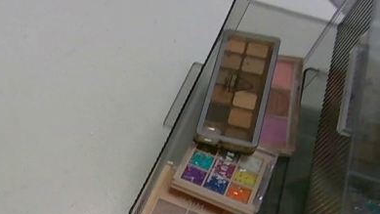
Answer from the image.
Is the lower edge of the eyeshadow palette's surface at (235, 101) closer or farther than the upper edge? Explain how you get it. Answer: Normal (right, down, forward): [0.22, -0.61, -0.77]
Result: closer
